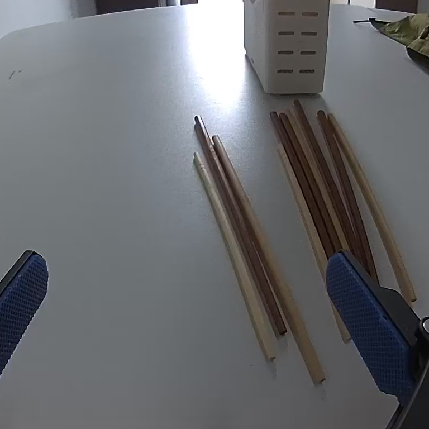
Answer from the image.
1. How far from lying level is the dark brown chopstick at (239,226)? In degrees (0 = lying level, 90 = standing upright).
1°
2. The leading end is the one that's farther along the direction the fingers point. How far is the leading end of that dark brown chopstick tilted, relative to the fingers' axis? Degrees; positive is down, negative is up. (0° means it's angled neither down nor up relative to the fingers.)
-21
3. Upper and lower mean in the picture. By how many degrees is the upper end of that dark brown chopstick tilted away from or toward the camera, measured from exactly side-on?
away from the camera by 45°
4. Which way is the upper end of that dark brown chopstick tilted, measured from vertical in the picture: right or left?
left
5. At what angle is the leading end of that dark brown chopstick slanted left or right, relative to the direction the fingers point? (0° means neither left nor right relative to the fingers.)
left by 11°
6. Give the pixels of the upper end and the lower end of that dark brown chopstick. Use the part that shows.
(194,117) and (282,335)
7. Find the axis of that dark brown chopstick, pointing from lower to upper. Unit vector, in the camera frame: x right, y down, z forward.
x=-0.24, y=-0.69, z=0.68
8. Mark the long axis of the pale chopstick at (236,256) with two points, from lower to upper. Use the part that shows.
(273,360) and (197,152)
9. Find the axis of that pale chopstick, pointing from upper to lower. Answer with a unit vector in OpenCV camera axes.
x=0.25, y=0.70, z=-0.67
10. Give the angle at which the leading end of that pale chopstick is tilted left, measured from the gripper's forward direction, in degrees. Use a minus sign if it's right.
11
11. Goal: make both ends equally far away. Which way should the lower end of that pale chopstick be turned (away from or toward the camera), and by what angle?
turn it away from the camera by 39°
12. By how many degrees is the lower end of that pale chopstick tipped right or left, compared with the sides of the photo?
right by 20°
